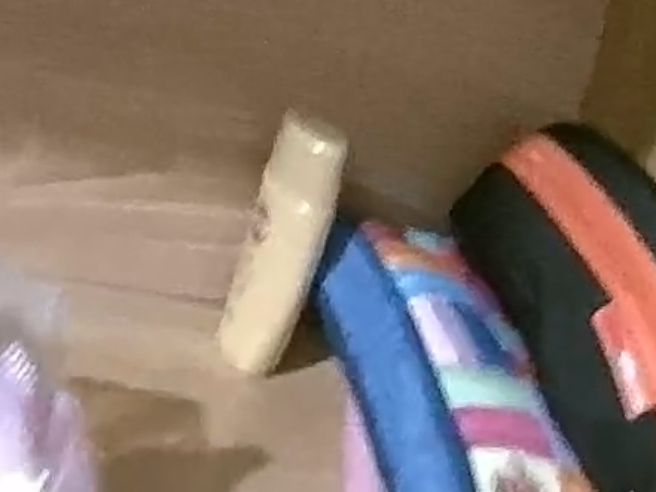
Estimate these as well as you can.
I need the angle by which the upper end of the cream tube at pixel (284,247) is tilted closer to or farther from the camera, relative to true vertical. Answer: 0 degrees
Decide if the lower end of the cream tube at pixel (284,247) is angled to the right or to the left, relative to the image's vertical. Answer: to the left
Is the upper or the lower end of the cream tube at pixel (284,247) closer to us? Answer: the upper end
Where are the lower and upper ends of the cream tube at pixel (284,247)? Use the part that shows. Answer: (247,376) and (313,117)
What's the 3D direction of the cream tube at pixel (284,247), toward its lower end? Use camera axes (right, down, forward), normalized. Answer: x=-0.27, y=0.87, z=0.40
